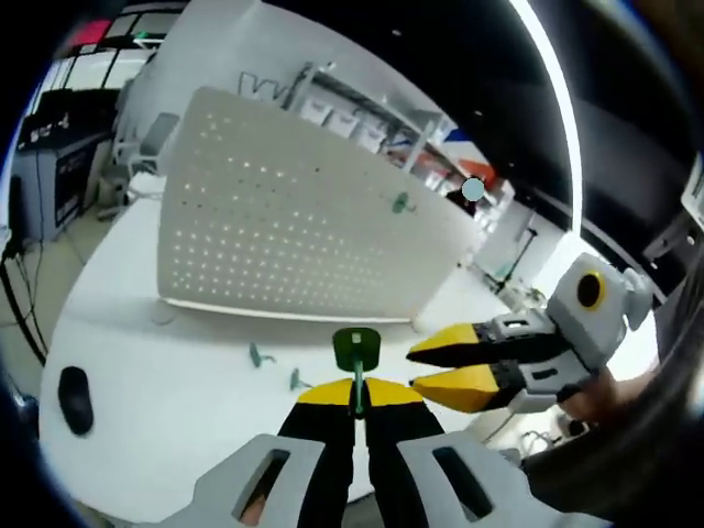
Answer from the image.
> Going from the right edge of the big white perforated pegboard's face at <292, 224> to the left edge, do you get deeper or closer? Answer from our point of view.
closer
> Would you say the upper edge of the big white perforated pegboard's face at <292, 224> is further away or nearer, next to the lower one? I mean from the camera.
nearer
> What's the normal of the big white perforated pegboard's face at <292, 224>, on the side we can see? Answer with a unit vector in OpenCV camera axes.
(0.40, 0.56, -0.72)
